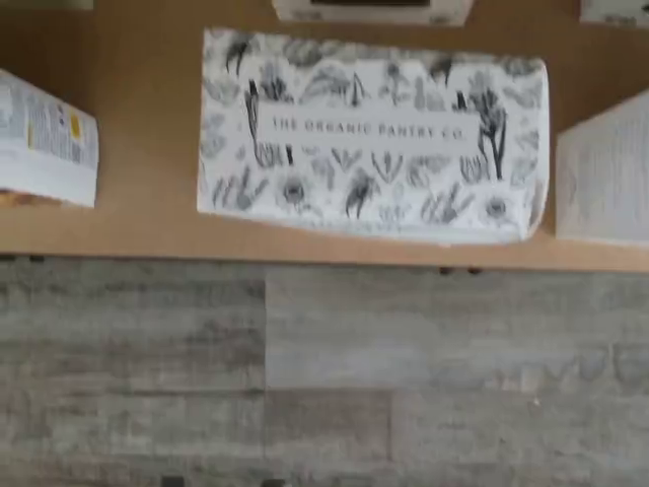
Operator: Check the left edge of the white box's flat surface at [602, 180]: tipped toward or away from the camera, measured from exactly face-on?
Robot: away from the camera
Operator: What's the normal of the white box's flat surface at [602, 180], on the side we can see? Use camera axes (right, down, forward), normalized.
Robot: x=-1.00, y=0.00, z=0.06
